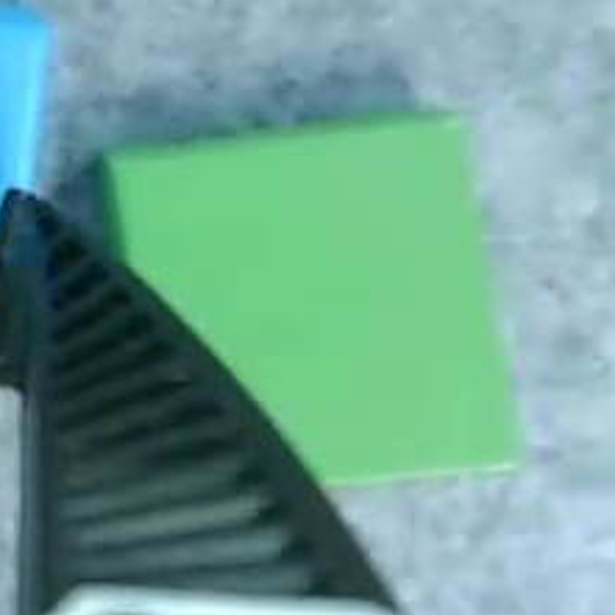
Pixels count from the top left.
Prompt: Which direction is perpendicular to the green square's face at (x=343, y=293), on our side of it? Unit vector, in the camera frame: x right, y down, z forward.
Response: (0.29, 0.16, -0.95)

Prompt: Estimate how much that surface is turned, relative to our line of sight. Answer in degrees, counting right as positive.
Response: 18

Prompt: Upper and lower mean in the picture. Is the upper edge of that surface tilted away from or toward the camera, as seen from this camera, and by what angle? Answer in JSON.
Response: {"direction": "toward", "degrees": 9}

